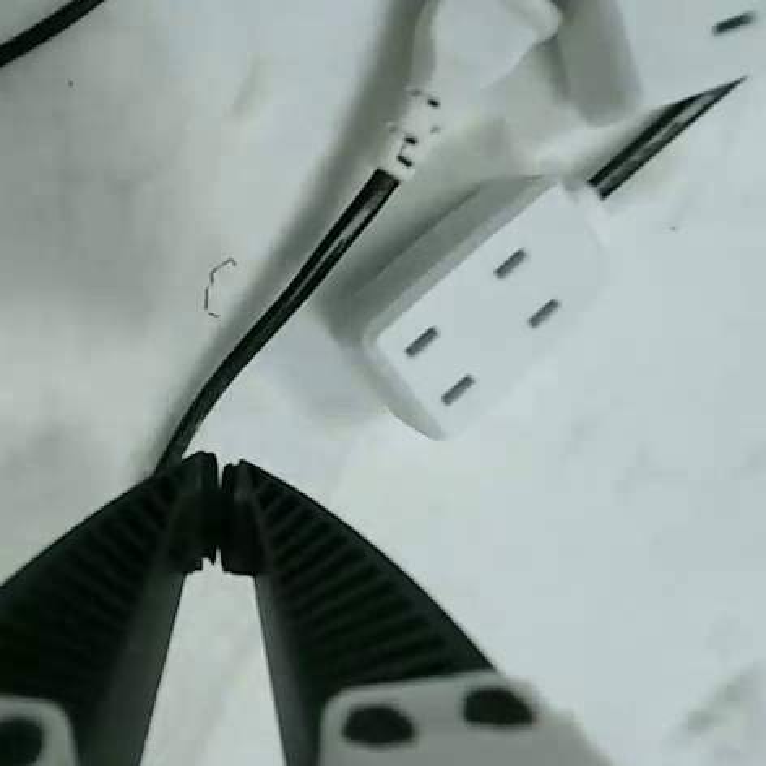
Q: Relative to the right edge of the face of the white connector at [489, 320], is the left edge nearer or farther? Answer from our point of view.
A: Nearer.
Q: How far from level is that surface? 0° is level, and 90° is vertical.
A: 12°.
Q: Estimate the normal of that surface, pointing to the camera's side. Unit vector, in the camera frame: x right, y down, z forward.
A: (0.39, 0.18, -0.90)
